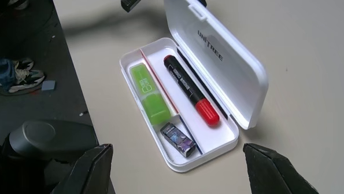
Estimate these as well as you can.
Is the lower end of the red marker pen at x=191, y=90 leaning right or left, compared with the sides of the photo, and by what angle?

36° right.

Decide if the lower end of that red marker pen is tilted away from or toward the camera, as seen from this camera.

Toward the camera.

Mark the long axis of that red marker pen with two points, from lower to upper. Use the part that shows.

x=215, y=124 and x=166, y=56

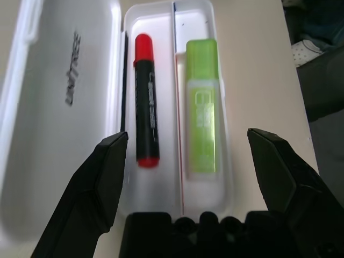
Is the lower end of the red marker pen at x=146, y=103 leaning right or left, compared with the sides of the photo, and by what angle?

2° right.

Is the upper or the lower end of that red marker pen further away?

The upper end.

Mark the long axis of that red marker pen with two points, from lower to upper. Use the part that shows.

x=148, y=167 and x=143, y=34

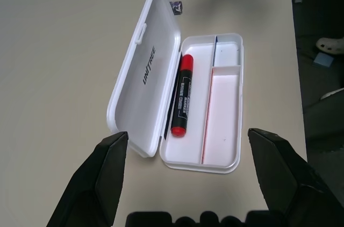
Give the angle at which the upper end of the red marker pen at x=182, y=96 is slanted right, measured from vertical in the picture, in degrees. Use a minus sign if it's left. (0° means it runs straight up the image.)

7

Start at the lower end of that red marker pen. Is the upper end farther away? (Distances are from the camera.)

Yes.

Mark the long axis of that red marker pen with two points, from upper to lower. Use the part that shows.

x=188, y=54 and x=177, y=136

